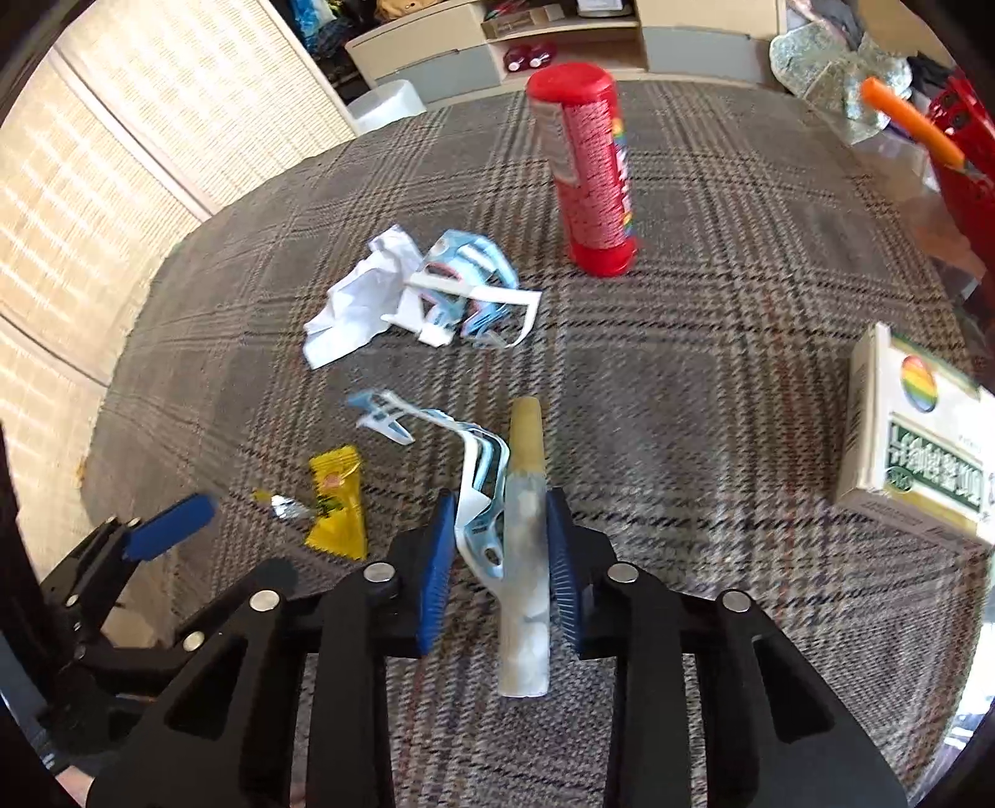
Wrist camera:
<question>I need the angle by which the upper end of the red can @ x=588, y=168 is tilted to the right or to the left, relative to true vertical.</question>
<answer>1 degree to the left</answer>
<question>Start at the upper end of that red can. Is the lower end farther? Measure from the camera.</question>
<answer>yes</answer>
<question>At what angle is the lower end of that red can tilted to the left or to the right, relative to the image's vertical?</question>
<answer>12 degrees to the right</answer>
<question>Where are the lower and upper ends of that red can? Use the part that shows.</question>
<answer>x=607, y=277 and x=562, y=62</answer>
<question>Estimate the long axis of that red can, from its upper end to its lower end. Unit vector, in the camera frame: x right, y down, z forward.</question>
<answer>x=0.31, y=0.41, z=0.86</answer>
